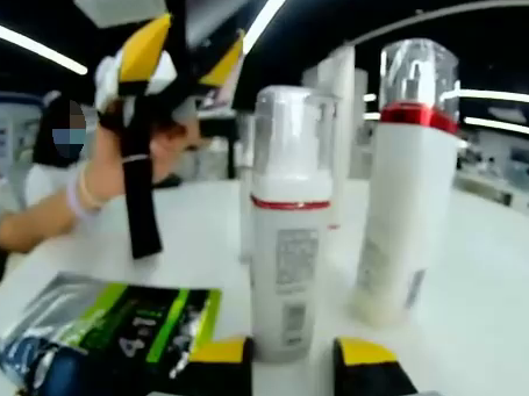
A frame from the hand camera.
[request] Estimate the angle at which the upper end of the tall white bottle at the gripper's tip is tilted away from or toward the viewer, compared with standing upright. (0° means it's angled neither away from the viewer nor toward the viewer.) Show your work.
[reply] Ends: upper (298, 87); lower (284, 361)
Axis, lower to upper (right, down, forward): [0.03, -0.99, -0.17]
Up: [0.02, -0.97, -0.24]
Result: 4° away.
